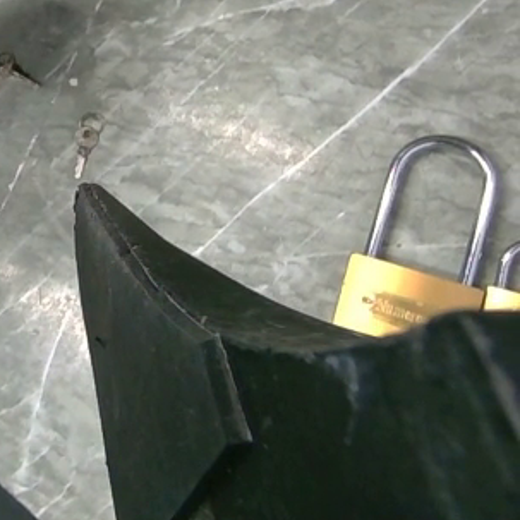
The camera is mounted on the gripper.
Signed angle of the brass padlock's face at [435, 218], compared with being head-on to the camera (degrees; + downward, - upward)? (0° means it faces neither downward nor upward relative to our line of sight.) -5
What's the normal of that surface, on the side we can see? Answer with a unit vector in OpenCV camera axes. (-0.19, -0.04, -0.98)
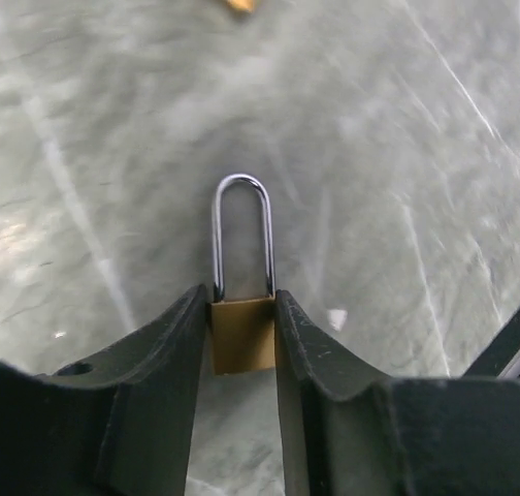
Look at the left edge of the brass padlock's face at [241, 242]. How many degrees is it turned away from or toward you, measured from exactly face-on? toward me by 15 deg
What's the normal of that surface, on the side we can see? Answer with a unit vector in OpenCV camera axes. (0.31, 0.08, -0.95)
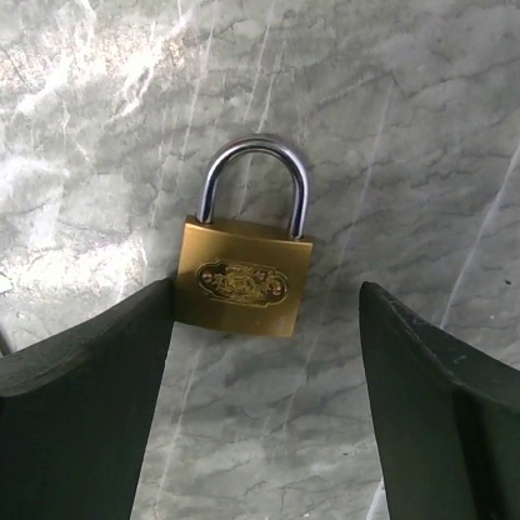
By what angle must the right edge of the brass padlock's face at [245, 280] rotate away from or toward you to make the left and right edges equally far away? turn it away from me by 4 deg
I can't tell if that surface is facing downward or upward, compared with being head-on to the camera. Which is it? downward
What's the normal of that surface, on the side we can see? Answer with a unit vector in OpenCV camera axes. (-0.04, 0.34, -0.94)
